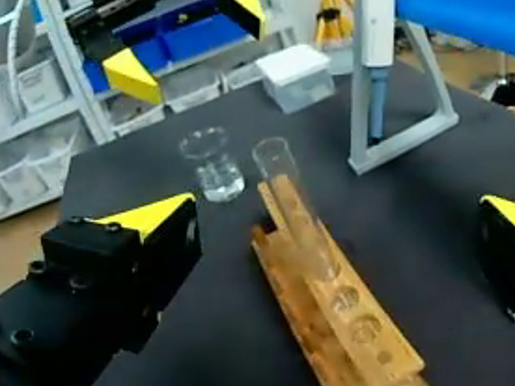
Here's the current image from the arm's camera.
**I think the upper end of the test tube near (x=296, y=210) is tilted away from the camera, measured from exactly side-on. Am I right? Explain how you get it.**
Ends: upper (x=266, y=139); lower (x=327, y=281)
Axis, lower to upper (right, down, forward): (-0.33, -0.72, -0.61)
Result: No

